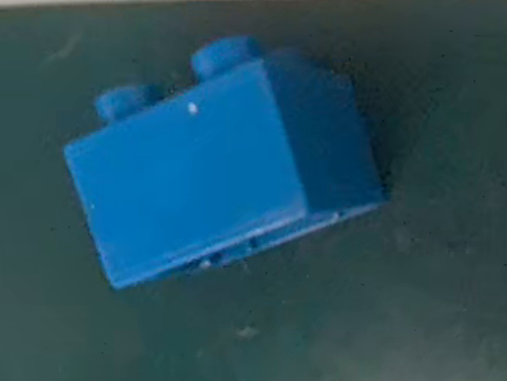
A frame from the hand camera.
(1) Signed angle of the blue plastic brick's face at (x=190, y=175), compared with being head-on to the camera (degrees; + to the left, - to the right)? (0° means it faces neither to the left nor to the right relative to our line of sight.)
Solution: 28
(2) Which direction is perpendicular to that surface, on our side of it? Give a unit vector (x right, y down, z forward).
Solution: x=-0.42, y=0.01, z=-0.91
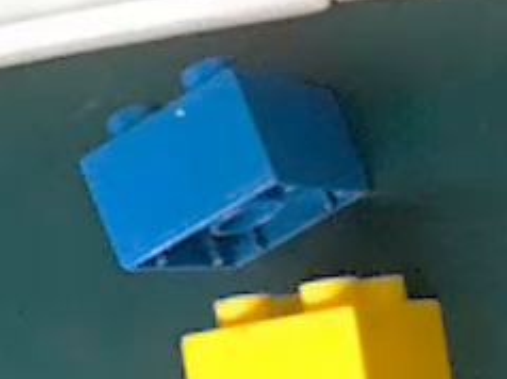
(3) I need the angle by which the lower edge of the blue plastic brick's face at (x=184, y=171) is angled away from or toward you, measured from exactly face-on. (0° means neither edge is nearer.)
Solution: 5 degrees toward
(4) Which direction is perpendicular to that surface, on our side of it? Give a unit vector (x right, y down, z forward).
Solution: x=-0.49, y=-0.06, z=-0.87
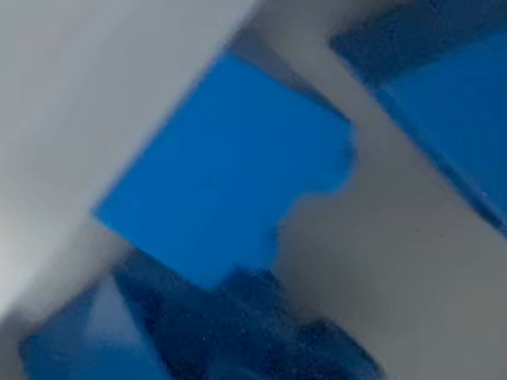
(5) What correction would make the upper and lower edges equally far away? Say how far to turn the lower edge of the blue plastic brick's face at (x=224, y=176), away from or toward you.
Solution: Turn it 28 degrees toward me
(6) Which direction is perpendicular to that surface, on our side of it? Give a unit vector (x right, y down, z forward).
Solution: x=0.33, y=0.46, z=-0.83
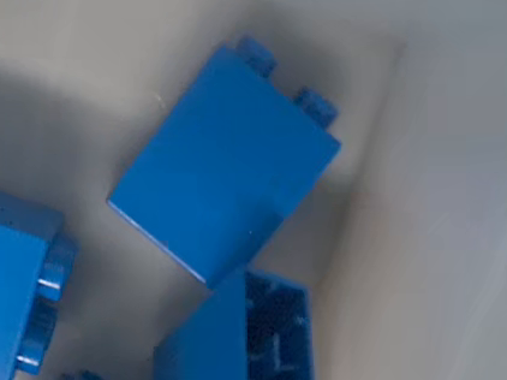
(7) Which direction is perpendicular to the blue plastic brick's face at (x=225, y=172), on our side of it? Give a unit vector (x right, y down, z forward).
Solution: x=0.13, y=0.09, z=-0.99
